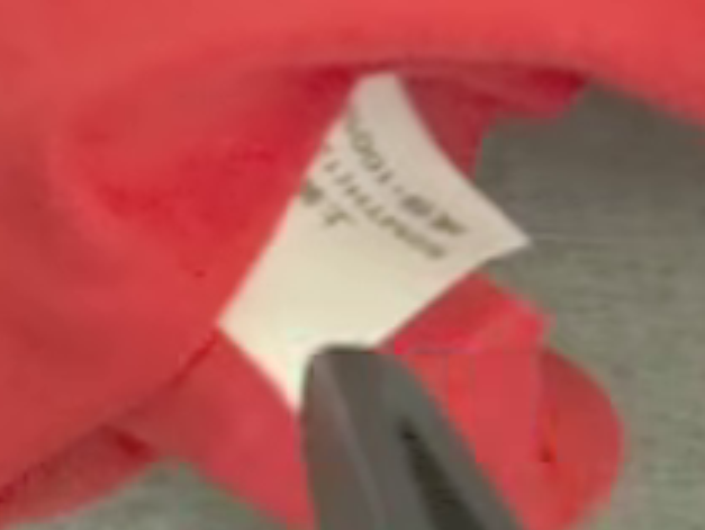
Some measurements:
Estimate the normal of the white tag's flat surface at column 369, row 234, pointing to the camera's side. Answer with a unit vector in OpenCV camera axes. [0.65, -0.09, -0.76]
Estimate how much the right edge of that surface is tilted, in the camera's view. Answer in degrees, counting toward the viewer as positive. -41
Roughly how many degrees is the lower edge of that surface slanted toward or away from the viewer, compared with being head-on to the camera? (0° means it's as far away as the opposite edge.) 8° toward the viewer
